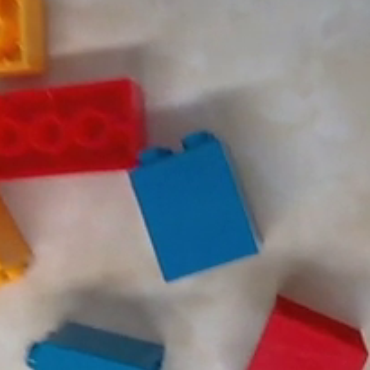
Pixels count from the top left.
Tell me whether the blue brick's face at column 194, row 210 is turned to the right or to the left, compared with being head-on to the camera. left
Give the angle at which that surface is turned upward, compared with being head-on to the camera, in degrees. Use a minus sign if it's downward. -3
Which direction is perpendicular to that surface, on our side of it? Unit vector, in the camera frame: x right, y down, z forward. [-0.16, 0.01, -0.99]
